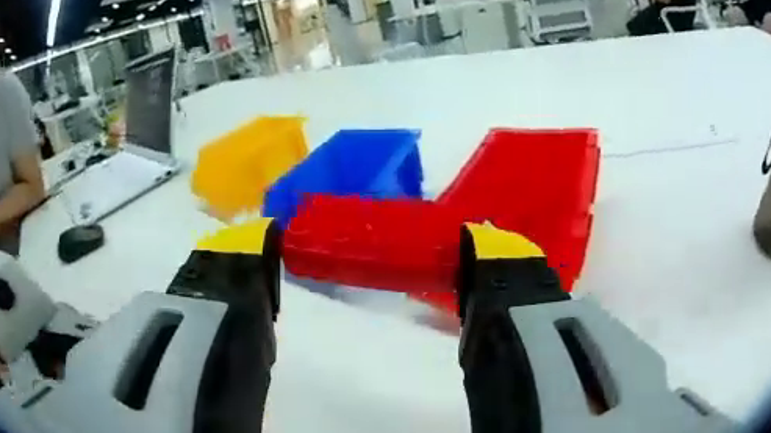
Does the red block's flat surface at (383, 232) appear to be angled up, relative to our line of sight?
yes
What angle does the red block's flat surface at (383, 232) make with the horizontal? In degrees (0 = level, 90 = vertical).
10 deg
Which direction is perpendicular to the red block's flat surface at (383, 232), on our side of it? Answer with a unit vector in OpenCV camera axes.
[-0.06, -0.74, -0.67]
